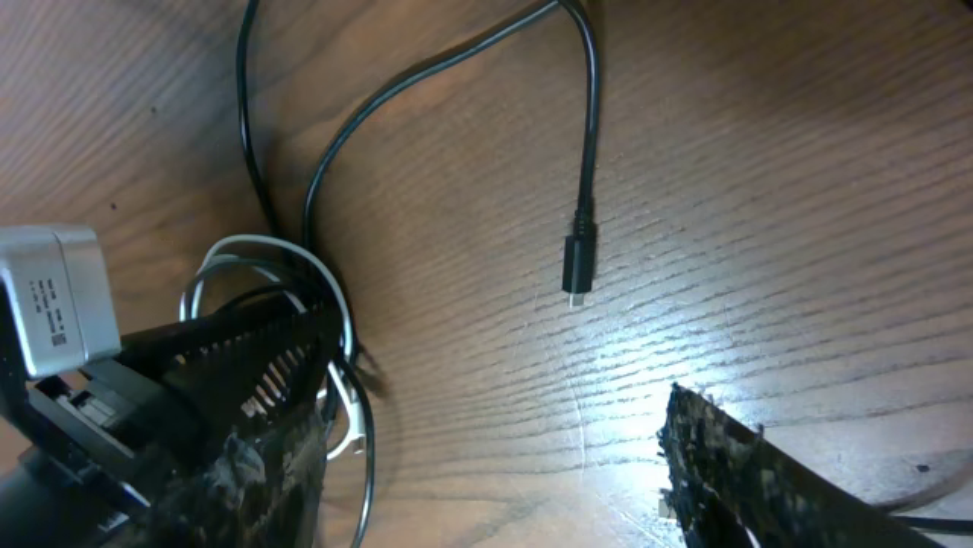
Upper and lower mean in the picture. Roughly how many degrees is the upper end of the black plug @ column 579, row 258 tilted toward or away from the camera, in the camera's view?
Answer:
14 degrees toward
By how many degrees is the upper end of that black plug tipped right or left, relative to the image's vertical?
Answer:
5 degrees right
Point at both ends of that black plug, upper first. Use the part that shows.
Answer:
column 584, row 209 and column 575, row 307
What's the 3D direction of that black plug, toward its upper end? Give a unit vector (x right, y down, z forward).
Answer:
[0.04, -0.96, -0.28]
